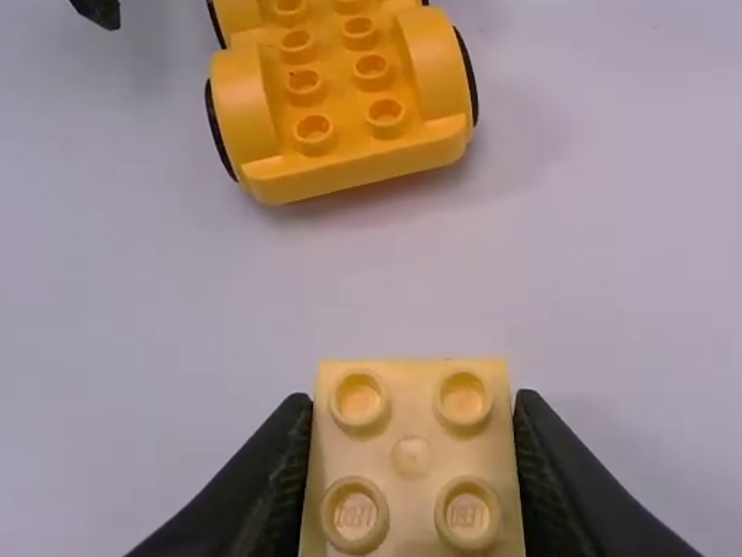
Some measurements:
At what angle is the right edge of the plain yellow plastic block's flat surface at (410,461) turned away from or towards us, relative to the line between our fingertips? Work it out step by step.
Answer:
Normal (right, down, forward): x=-0.07, y=-0.47, z=-0.88
Line between the fingertips: x=1.00, y=-0.01, z=-0.08
Result: 0 degrees
